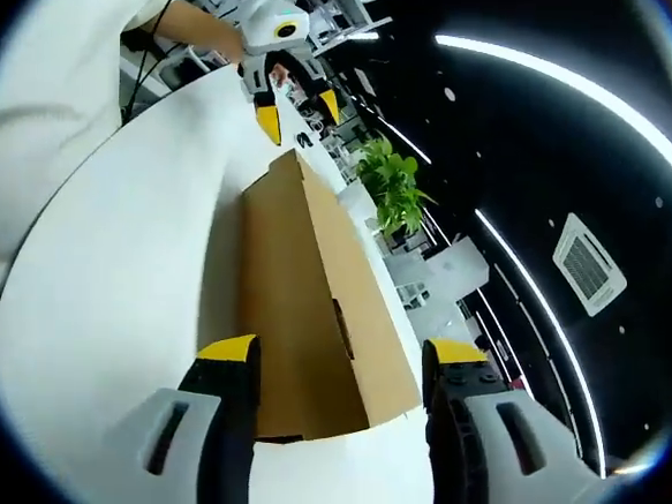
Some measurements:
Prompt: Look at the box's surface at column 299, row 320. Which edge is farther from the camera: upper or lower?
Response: The upper edge.

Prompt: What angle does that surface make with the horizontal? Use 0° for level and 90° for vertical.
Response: 88°.

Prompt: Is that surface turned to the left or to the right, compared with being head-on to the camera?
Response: To the left.

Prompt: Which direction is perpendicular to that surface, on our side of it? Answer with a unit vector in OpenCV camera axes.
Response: (-0.52, -0.45, -0.73)

